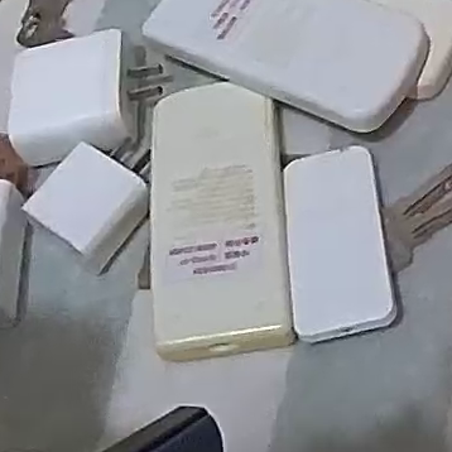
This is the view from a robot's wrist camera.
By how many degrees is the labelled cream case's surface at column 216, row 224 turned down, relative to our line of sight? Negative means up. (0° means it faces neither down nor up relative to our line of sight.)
-28
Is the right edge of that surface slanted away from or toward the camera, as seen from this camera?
Toward the camera
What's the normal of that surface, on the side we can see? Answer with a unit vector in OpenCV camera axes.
(-0.22, -0.45, -0.86)
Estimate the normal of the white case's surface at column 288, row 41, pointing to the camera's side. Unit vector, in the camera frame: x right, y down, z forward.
(-0.28, -0.38, -0.88)
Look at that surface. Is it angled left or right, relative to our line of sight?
Left
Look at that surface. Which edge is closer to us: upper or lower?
The lower edge
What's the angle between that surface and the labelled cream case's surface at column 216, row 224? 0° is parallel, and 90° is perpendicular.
6 degrees
